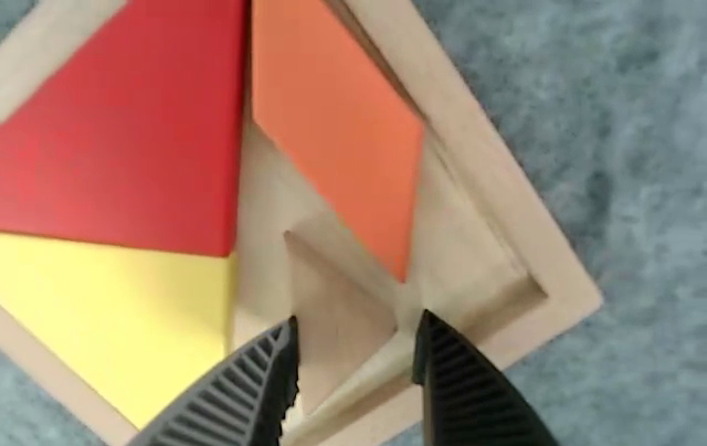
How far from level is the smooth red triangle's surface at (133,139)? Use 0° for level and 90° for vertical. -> 1 deg.
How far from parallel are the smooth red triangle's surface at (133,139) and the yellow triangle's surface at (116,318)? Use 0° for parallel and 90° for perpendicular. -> 1 deg.
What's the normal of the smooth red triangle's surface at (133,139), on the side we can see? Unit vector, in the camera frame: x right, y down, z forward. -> (-0.02, 0.25, -0.97)
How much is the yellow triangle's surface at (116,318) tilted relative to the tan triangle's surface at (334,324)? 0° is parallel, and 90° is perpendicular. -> 6 deg.
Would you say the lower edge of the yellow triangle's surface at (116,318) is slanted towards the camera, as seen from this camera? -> No.
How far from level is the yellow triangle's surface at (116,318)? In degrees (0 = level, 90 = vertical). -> 0 deg.
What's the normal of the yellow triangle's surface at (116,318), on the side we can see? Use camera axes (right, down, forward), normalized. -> (-0.01, 0.28, -0.96)
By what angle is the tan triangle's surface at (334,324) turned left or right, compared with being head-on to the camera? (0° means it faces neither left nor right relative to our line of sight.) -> 0 deg.
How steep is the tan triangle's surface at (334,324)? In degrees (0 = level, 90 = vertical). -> 6 deg.
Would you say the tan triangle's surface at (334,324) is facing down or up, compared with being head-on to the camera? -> Down.
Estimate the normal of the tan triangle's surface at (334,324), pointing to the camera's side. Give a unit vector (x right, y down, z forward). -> (0.04, 0.18, -0.98)
